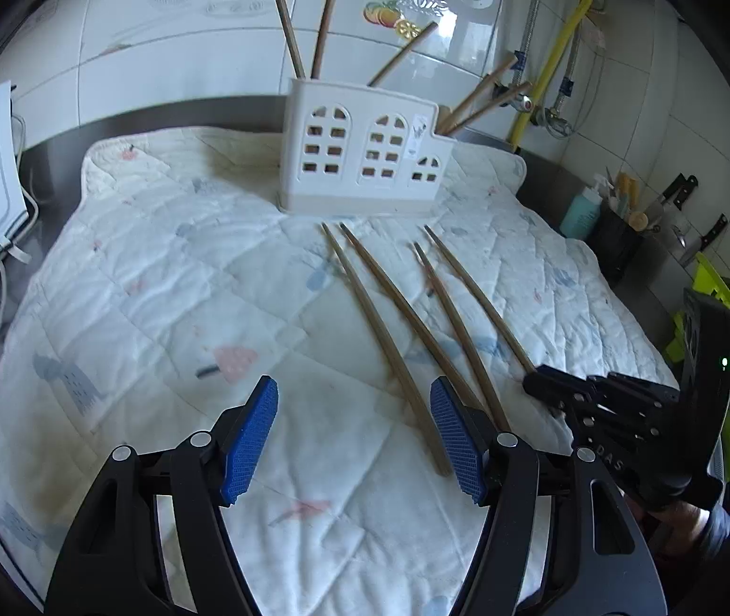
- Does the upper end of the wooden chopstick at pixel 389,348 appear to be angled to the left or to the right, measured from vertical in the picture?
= left
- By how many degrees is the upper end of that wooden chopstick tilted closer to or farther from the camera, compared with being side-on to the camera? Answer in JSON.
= {"direction": "farther", "degrees": 36}
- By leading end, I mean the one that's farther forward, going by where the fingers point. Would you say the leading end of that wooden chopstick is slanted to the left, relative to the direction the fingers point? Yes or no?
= yes
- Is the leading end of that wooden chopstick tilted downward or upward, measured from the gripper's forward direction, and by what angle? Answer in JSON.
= {"direction": "up", "degrees": 34}
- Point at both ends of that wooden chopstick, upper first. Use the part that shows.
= 324,222 and 451,474
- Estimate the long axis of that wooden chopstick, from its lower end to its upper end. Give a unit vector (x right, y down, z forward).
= x=-0.36, y=-0.72, z=0.60
